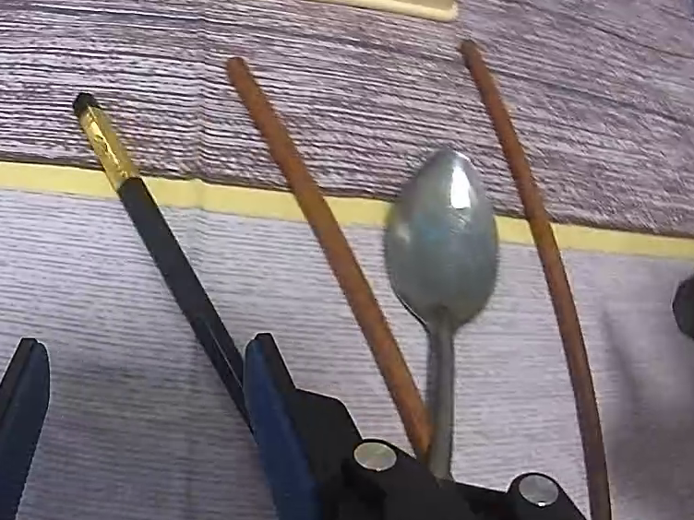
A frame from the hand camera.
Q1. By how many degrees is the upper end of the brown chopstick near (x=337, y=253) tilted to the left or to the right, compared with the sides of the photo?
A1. 27° to the left

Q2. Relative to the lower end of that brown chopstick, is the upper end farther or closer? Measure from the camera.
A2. farther

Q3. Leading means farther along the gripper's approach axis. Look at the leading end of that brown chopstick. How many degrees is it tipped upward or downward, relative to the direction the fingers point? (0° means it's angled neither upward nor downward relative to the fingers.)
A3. 39° upward

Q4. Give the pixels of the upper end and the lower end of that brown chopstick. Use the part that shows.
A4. (x=229, y=58) and (x=430, y=453)

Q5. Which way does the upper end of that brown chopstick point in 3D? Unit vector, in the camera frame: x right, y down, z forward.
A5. (-0.43, -0.82, 0.36)

